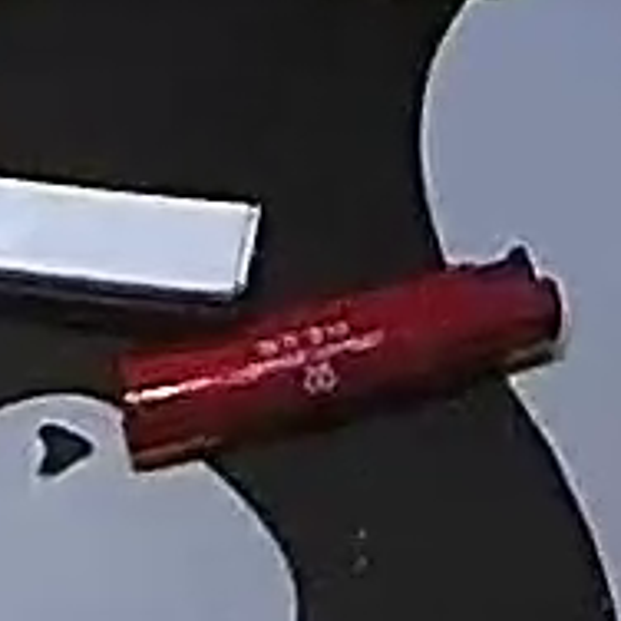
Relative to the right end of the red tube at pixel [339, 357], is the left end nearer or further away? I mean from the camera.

Nearer

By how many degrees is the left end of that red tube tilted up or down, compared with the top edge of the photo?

16 degrees down

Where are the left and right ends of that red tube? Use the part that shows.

[120, 414] and [555, 287]

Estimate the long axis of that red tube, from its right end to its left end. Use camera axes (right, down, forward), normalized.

(-0.95, 0.24, -0.18)

